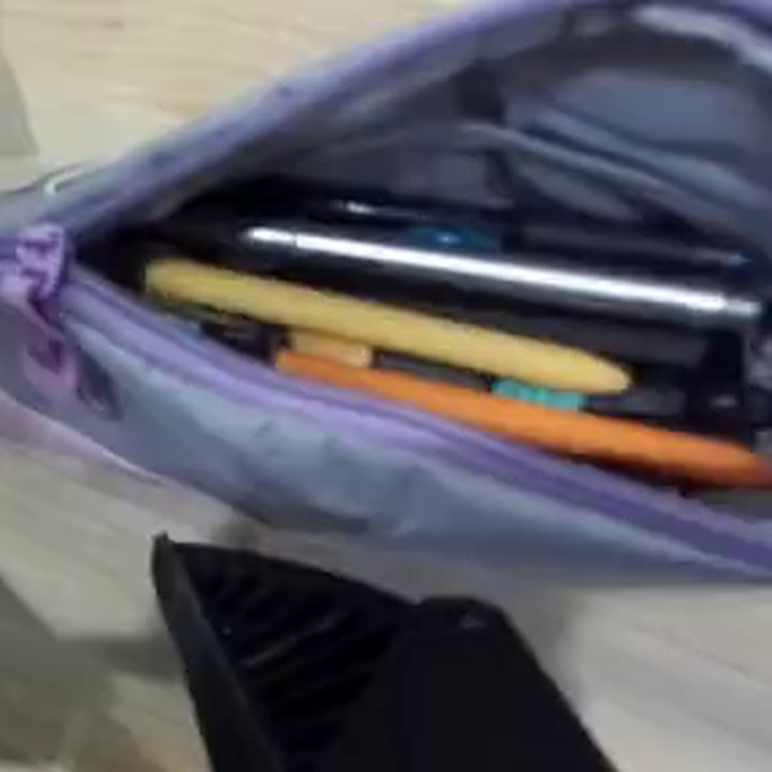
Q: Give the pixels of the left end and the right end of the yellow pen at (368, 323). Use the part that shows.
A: (146, 270) and (629, 386)
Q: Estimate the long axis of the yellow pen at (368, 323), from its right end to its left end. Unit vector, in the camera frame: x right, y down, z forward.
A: x=-0.95, y=-0.28, z=-0.15
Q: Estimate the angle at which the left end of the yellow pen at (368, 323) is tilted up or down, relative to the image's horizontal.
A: 13 deg up.
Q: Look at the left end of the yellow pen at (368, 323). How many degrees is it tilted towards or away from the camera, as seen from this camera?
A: 7 deg towards.
